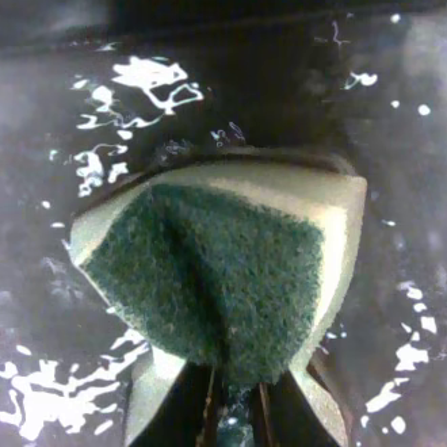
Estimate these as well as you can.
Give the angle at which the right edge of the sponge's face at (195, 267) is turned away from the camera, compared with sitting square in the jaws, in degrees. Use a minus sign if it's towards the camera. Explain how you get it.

Normal (right, down, forward): (-0.28, 0.15, -0.95)
Line between the fingertips: (1.00, 0.01, -0.03)
Result: -15

